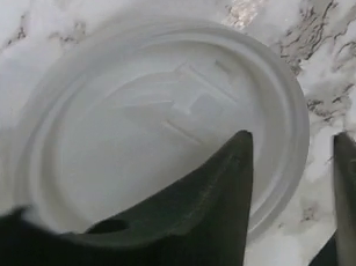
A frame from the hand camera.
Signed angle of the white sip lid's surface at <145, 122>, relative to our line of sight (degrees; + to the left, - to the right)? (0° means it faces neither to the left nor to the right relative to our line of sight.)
-6

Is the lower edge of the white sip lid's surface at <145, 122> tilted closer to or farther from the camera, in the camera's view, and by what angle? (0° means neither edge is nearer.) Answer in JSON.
{"direction": "farther", "degrees": 16}

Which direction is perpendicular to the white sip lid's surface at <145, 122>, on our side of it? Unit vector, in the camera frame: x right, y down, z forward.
x=0.17, y=0.30, z=-0.94

